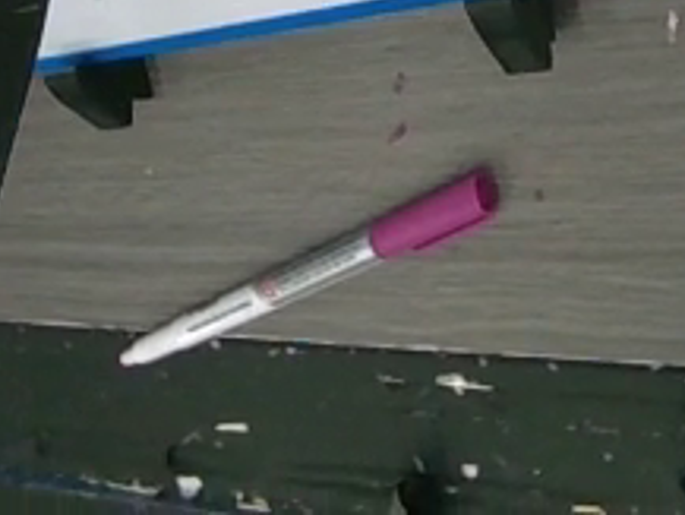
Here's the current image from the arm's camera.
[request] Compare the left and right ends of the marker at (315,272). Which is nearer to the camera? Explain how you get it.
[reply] Ends: right (497,189); left (121,360)
Axis, left to right (right, down, forward): [0.70, -0.30, -0.65]
Result: right
